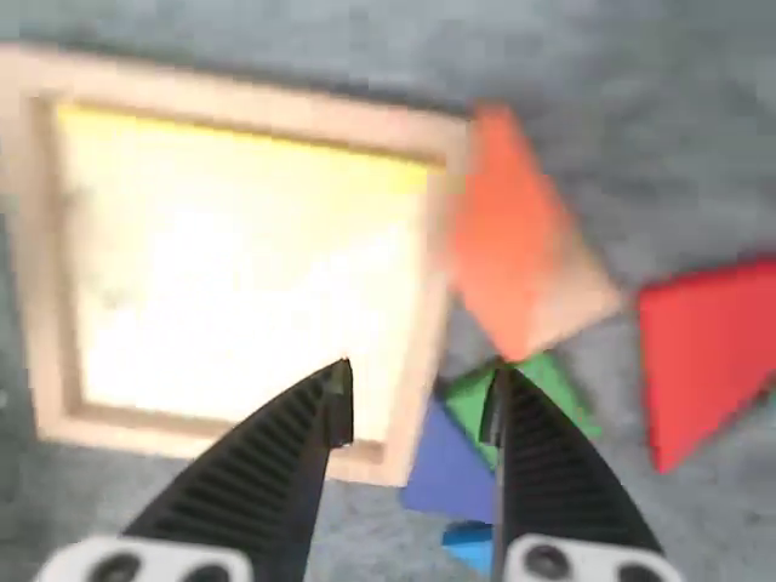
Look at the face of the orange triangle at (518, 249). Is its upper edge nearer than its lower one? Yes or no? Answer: Yes.
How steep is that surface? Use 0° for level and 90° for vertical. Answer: 4°.
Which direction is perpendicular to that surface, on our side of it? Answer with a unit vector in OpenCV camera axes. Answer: (-0.02, 0.40, -0.92)
